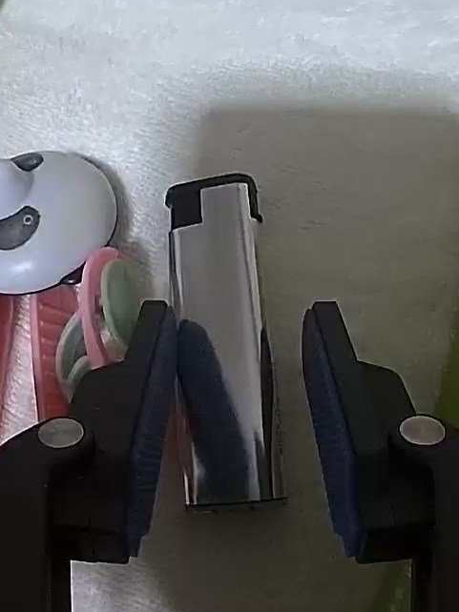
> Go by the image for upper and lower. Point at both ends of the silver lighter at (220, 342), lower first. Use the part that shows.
(236, 506) and (206, 176)
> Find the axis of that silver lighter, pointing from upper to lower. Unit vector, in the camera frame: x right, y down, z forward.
[0.09, 0.96, -0.28]
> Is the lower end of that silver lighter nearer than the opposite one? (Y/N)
Y
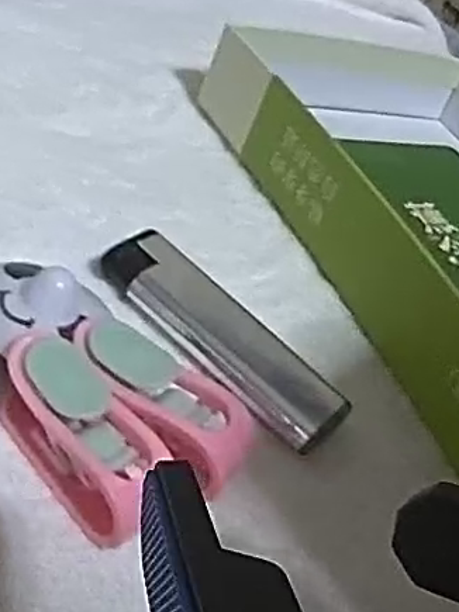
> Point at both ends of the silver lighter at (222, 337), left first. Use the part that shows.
(115, 239) and (327, 435)
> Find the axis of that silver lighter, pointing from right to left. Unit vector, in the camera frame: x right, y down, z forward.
[-0.72, -0.64, 0.27]
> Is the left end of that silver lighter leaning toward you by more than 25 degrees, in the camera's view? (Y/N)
N
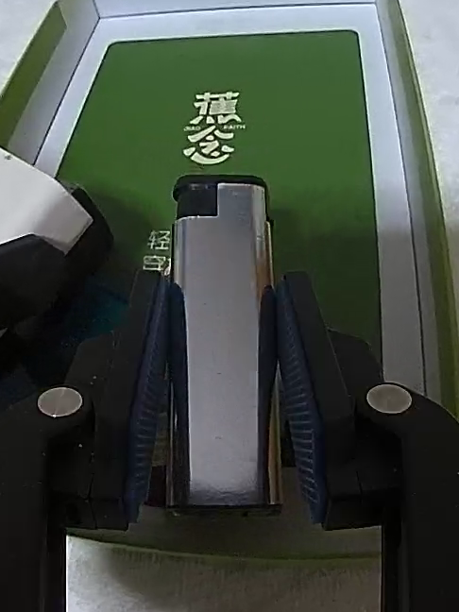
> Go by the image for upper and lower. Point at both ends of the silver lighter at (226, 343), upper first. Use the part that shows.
(229, 174) and (222, 509)
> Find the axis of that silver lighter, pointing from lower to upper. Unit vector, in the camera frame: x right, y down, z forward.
[0.02, -0.97, 0.23]
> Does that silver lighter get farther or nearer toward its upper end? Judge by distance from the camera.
farther
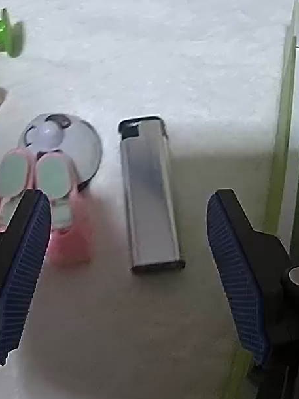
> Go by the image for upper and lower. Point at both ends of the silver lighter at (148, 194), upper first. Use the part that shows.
(139, 117) and (156, 271)
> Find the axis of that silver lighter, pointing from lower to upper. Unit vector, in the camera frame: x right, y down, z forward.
[-0.10, -0.88, 0.46]
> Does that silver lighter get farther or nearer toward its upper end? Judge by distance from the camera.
farther
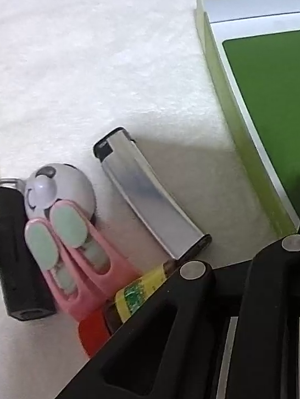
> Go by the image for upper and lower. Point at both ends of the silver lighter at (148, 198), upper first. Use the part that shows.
(106, 134) and (196, 256)
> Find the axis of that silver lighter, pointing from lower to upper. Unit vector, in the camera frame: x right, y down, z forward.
[-0.54, -0.69, 0.48]
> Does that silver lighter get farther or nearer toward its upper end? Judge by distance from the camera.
farther
